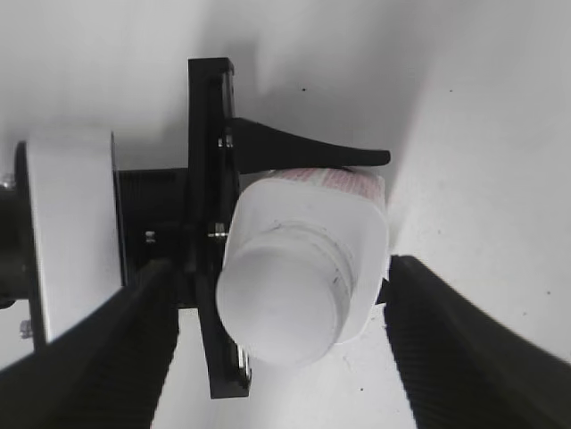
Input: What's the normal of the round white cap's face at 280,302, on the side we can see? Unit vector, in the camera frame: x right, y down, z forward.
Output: [-0.22, 0.21, -0.95]
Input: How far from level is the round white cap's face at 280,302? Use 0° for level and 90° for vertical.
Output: 4°
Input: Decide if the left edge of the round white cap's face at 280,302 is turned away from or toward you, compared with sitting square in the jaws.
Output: Away from me
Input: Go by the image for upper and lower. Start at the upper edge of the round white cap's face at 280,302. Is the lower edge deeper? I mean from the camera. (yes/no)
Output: Yes
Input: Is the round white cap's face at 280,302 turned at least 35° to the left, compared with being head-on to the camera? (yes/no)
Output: No
